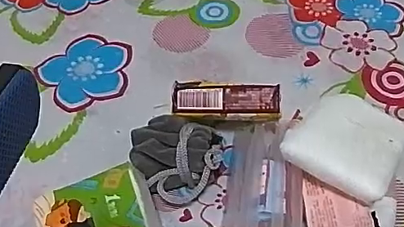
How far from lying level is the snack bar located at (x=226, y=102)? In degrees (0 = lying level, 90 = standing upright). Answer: 0°
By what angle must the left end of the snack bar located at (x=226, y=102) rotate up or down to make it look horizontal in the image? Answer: Turn it down by 3°
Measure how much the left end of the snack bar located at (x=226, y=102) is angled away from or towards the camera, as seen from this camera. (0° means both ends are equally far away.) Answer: Away from the camera by 3°
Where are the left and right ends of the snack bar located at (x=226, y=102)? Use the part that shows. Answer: (x=171, y=99) and (x=281, y=104)
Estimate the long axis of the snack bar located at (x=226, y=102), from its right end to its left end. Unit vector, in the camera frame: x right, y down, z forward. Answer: (-0.99, -0.05, 0.10)
